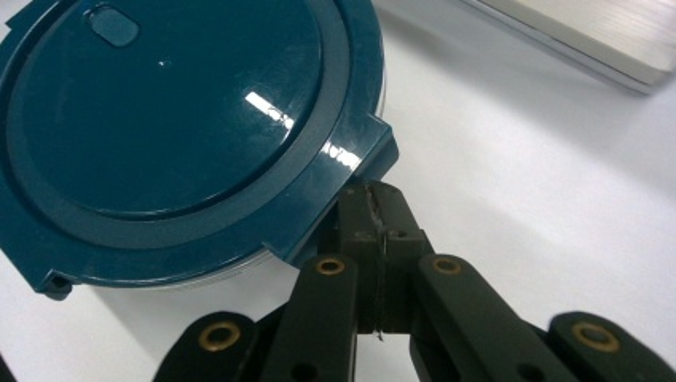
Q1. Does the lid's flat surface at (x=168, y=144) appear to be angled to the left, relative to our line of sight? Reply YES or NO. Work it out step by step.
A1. Normal (right, down, forward): (-0.08, -0.26, -0.96)
Result: YES

